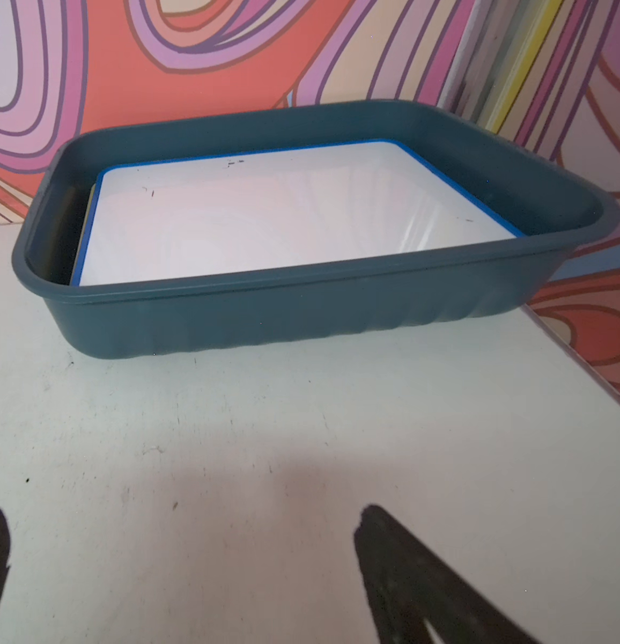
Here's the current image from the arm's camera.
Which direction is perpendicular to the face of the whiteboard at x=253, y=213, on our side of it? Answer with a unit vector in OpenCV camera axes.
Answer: (0.18, -0.71, -0.68)
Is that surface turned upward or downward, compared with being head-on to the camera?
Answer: up
